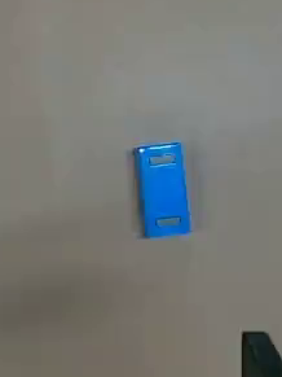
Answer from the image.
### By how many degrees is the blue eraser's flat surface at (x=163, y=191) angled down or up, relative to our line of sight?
Down by 5°.

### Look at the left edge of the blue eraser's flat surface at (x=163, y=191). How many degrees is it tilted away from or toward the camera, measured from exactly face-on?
Toward by 6°.

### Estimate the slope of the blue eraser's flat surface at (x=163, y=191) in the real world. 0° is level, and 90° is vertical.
1°.

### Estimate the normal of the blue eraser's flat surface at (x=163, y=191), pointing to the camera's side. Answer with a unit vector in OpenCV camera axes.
x=0.06, y=0.07, z=-1.00

